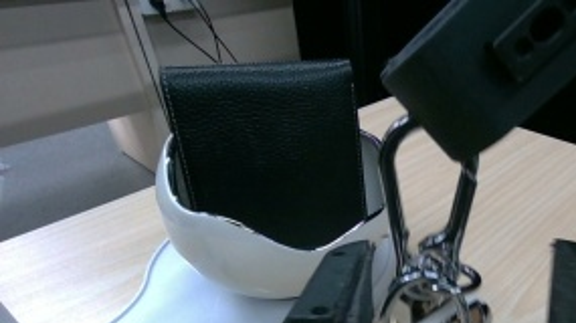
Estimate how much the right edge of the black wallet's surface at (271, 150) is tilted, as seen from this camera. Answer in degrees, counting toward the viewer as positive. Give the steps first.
Normal (right, down, forward): [0.07, 0.14, -0.99]
Result: -2
